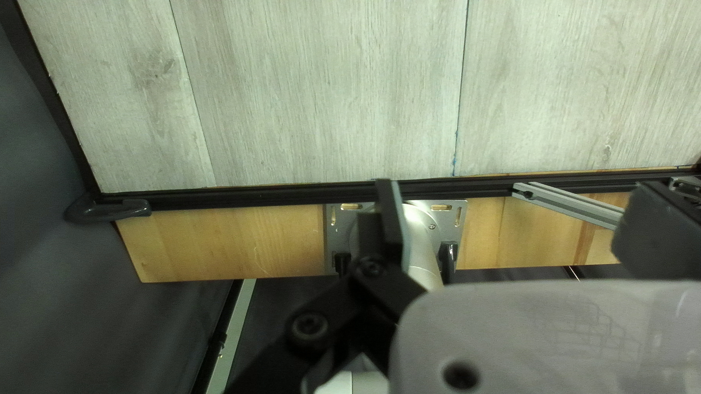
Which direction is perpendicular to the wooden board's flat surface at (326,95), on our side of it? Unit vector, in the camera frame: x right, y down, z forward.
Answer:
(-0.01, 0.50, -0.86)
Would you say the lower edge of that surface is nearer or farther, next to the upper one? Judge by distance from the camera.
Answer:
farther
